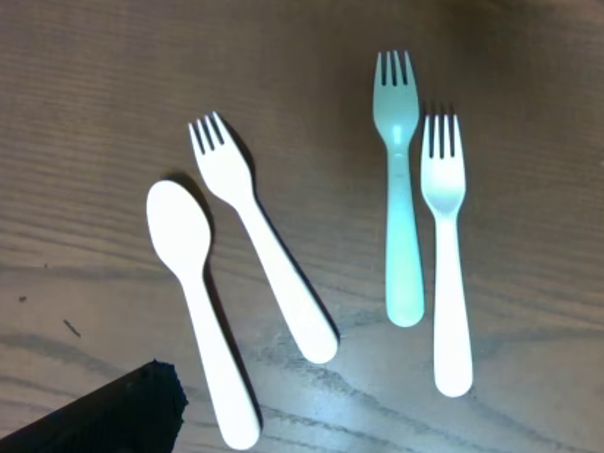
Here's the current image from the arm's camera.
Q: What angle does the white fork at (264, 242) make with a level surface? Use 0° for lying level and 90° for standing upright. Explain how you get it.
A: Ends: lower (329, 360); upper (197, 119)
Axis, upper to lower (right, down, forward): (0.47, 0.88, -0.04)
Up: (-0.19, 0.01, -0.98)
Result: 2 degrees
